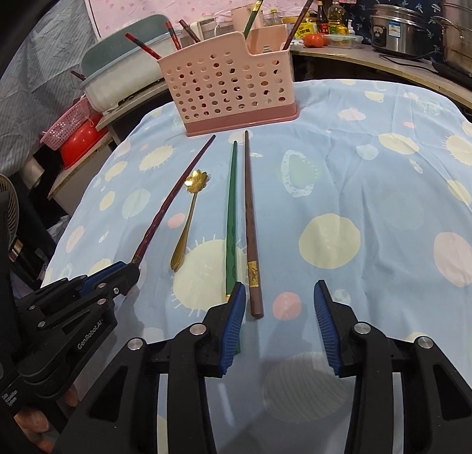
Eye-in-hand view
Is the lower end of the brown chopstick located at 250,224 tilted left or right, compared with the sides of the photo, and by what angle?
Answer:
4 deg right
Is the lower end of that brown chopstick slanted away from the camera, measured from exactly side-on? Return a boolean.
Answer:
false
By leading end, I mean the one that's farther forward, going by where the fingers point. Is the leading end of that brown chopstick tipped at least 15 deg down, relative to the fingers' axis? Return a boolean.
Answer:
false
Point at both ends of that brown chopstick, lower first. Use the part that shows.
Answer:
258,318 and 246,130
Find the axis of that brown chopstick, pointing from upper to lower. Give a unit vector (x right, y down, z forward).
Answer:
[0.01, 0.78, -0.63]
